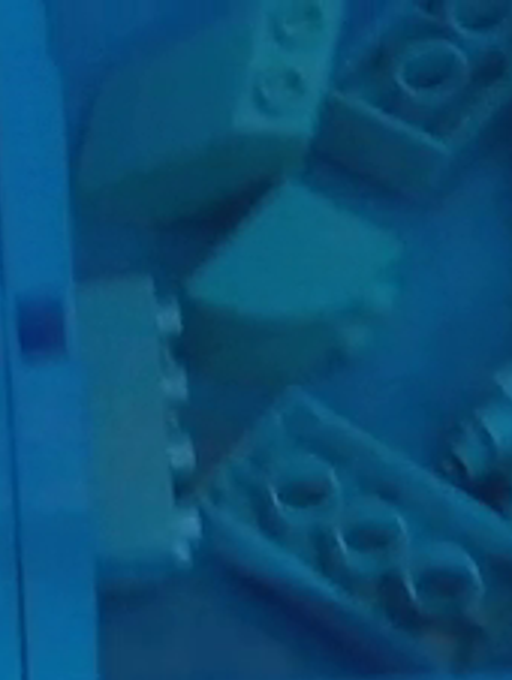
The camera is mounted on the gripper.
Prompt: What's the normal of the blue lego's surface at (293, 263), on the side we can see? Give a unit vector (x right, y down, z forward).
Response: (0.16, -0.42, -0.89)

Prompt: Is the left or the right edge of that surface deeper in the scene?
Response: The right edge

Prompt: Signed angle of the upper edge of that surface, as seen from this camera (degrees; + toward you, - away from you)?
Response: -28

